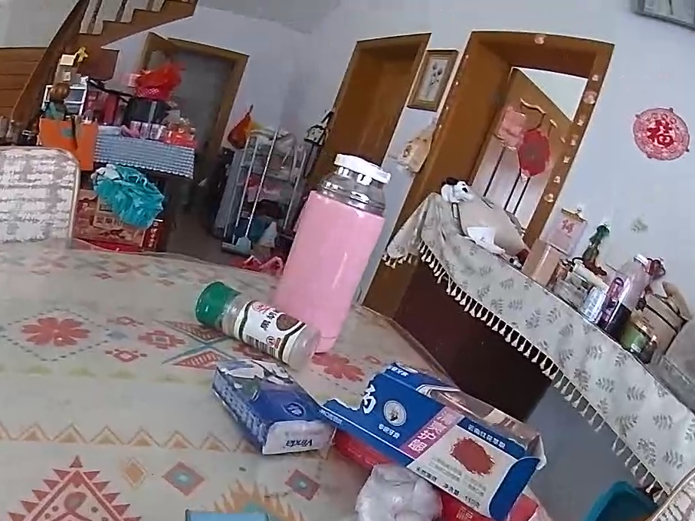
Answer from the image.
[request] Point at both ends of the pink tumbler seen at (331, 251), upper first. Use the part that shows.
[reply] (365, 160) and (296, 343)
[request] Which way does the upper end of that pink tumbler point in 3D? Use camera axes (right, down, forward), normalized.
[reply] x=0.36, y=-0.92, z=-0.13
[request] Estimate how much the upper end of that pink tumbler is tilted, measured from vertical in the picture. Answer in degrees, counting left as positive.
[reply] -20
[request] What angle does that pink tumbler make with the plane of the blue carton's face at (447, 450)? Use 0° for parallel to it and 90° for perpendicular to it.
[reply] 4°
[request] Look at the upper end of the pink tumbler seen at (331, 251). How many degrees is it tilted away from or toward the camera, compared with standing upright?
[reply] 2° away
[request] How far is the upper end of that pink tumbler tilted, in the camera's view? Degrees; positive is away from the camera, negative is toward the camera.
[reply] -8
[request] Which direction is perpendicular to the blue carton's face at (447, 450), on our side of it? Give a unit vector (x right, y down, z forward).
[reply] x=-0.58, y=-0.02, z=-0.82
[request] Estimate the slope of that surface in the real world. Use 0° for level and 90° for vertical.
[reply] 87°
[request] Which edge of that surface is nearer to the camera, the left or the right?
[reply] Right
